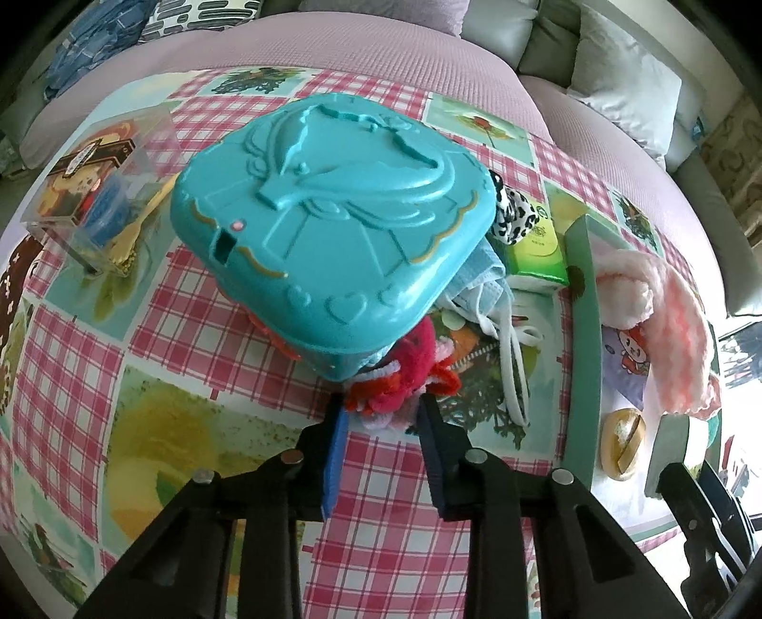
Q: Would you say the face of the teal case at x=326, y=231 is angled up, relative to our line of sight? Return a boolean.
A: true
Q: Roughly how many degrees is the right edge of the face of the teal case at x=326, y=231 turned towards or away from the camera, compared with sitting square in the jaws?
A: away from the camera by 8 deg
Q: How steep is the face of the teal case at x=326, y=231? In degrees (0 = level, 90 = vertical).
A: 3 deg
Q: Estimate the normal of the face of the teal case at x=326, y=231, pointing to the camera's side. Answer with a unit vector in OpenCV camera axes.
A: [0.16, -0.33, -0.93]
